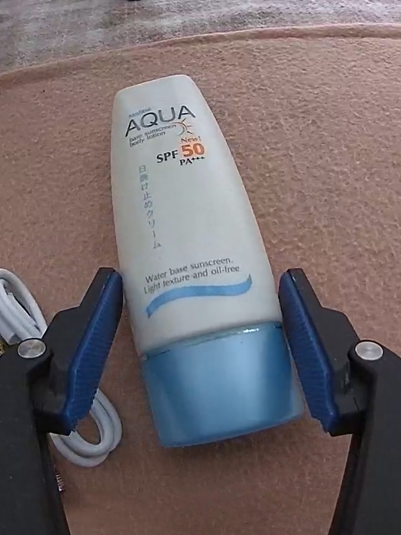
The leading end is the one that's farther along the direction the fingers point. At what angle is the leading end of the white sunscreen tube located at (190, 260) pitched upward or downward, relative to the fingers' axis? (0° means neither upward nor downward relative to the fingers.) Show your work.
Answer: Ends: upper (154, 79); lower (230, 437)
Axis, lower to upper (right, down, forward): [-0.20, -0.91, 0.35]
Fingers: [-0.01, -0.47, 0.88]
Result: up by 41 degrees
